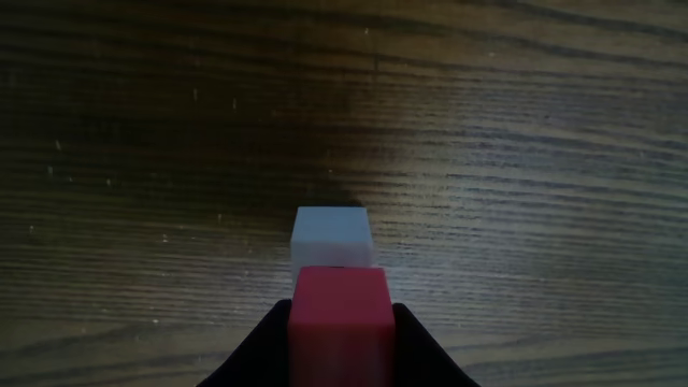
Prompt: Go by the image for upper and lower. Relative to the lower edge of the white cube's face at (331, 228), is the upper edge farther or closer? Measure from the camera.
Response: Farther.

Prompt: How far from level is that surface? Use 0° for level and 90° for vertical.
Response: 83°.

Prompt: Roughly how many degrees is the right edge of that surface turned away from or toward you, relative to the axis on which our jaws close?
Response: Away by 4°.

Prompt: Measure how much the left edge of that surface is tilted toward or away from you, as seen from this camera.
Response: Toward by 4°.

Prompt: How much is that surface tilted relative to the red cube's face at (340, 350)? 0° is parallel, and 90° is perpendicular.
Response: 65°.

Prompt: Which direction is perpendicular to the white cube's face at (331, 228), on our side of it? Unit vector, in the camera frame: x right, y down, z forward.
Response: [0.06, -0.88, -0.47]

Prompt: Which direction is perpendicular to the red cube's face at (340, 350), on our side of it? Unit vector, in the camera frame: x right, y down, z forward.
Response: [0.05, 0.05, -1.00]

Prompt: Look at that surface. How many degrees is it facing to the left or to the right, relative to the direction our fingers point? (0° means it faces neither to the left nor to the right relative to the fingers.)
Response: Right by 6°.

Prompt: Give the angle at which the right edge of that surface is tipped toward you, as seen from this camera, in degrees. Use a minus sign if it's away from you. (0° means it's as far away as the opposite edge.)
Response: -3

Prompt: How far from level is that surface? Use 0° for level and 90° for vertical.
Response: 18°.

